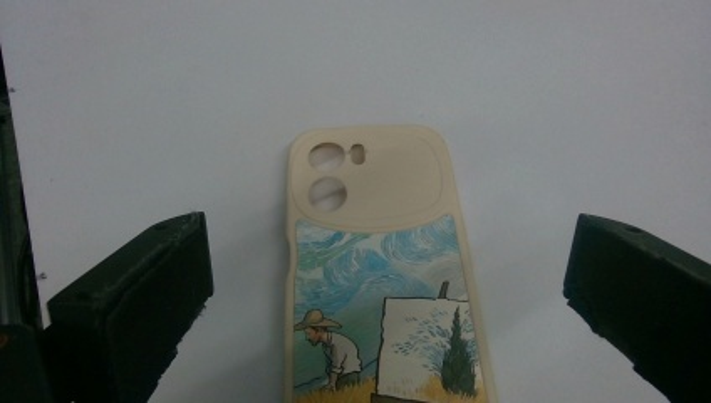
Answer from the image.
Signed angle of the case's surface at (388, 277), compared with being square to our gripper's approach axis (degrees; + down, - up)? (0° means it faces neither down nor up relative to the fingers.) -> -45
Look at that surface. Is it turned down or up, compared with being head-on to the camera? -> up
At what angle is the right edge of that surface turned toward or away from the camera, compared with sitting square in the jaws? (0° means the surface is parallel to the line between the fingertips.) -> away by 1°
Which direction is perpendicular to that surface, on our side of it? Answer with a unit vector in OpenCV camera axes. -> (0.02, -0.46, -0.89)
